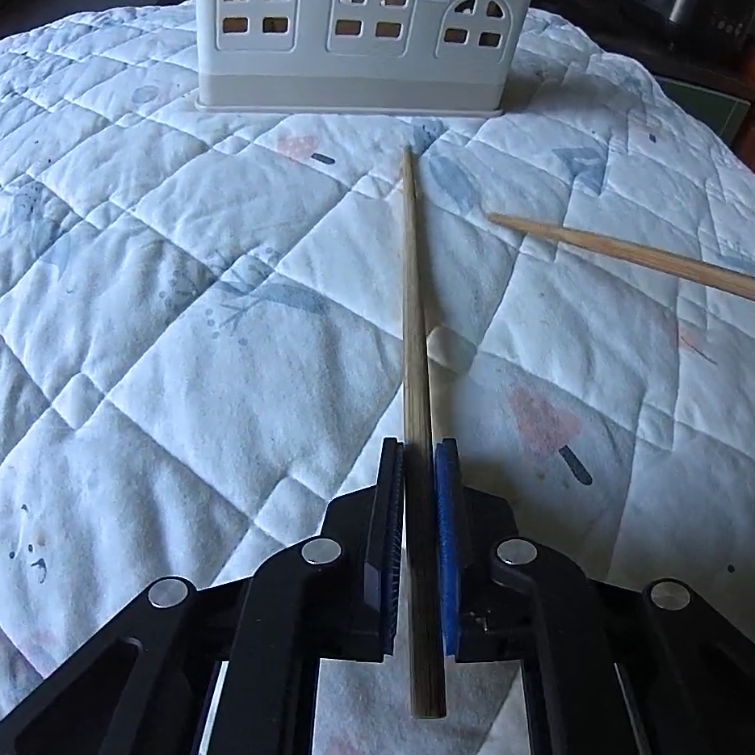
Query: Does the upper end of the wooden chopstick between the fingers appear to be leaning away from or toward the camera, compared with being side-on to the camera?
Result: away
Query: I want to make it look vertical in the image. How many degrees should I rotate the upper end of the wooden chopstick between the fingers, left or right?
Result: turn it right by 2°
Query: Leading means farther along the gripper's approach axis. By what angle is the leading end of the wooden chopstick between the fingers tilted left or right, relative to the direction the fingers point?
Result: left by 2°
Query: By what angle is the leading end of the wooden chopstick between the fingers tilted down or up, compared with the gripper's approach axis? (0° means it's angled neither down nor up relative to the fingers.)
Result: up by 30°
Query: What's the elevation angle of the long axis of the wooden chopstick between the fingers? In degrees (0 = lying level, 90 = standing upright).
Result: 5°
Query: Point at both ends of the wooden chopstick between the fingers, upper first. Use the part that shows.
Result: 409,145 and 428,718
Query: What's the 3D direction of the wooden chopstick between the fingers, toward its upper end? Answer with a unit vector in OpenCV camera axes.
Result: x=0.03, y=-0.77, z=0.63
